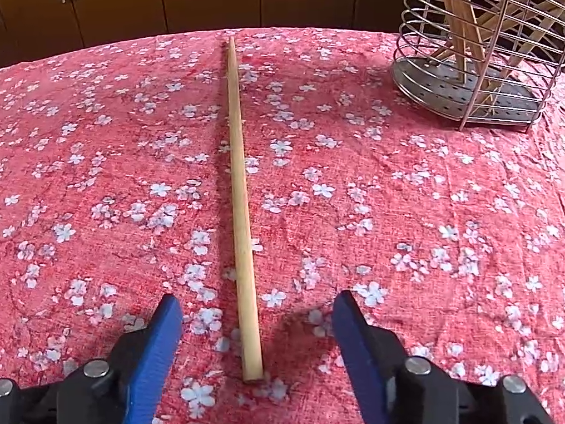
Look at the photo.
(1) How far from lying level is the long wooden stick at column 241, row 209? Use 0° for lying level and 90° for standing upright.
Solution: 0°
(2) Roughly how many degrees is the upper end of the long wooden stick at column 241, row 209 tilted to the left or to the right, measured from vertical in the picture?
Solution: To the left by 4°
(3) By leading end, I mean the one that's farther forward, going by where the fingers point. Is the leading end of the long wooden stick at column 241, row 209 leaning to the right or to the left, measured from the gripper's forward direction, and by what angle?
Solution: To the left by 6°
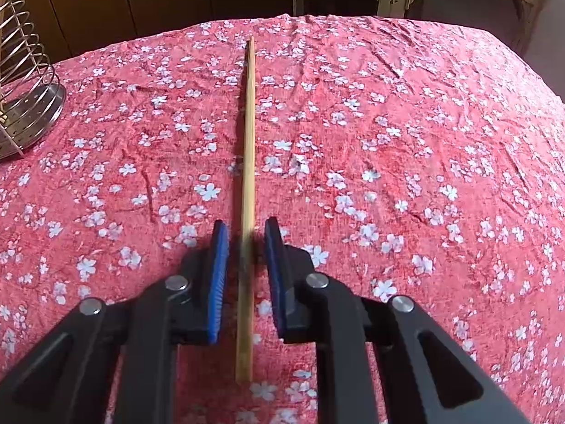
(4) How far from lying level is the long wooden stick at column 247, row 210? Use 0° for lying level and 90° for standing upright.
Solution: 0°
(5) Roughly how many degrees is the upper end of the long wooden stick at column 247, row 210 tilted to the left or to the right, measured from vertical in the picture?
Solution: To the right by 1°
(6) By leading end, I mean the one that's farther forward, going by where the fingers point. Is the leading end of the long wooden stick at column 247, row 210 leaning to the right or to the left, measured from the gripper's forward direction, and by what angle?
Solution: To the right by 2°
